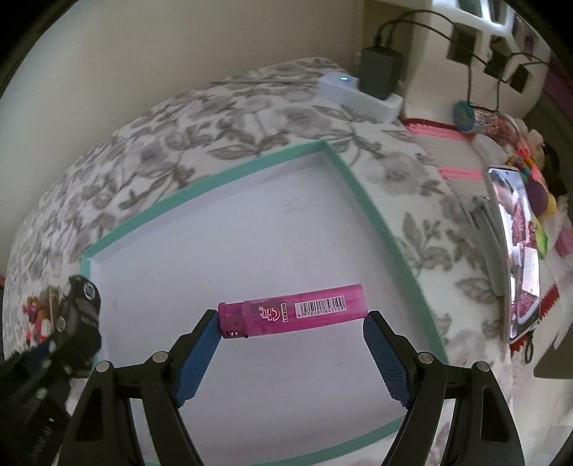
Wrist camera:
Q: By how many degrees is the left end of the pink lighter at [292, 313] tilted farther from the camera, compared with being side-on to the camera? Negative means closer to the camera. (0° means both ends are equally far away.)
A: 1
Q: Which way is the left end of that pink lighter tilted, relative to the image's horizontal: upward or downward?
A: down
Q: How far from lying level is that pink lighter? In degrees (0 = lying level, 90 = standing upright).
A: 3°
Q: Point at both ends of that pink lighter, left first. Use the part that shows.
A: [218, 321] and [366, 300]
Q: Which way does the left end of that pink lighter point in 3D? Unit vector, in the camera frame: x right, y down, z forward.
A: [-0.99, 0.14, -0.01]
